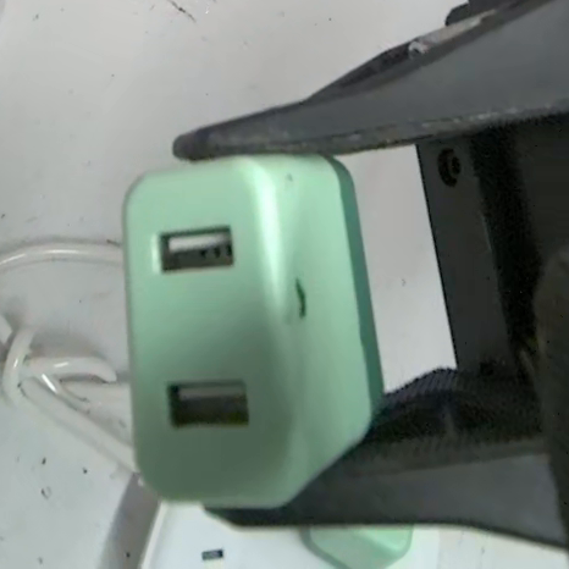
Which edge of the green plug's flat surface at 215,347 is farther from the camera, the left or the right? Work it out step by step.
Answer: Normal (right, down, forward): [-0.21, 0.21, -0.95]
Result: the left edge
